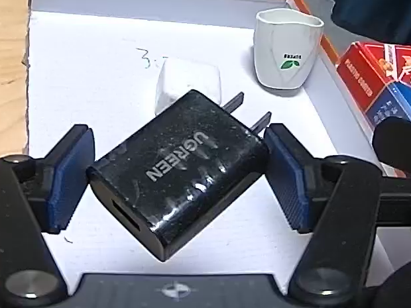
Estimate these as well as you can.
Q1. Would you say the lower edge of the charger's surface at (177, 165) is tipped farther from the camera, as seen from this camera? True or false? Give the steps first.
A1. Normal (right, down, forward): x=0.09, y=-0.47, z=-0.88
Result: false

